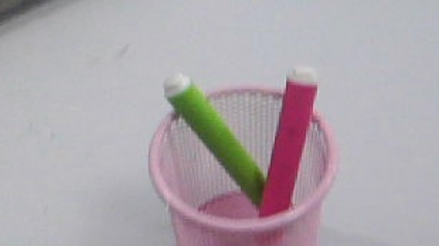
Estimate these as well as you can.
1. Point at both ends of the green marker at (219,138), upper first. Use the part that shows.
(169,77) and (267,198)
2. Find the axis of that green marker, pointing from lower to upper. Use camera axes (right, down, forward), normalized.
(-0.50, -0.64, -0.59)
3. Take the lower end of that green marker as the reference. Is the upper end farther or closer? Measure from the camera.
closer
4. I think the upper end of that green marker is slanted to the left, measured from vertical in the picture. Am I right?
yep
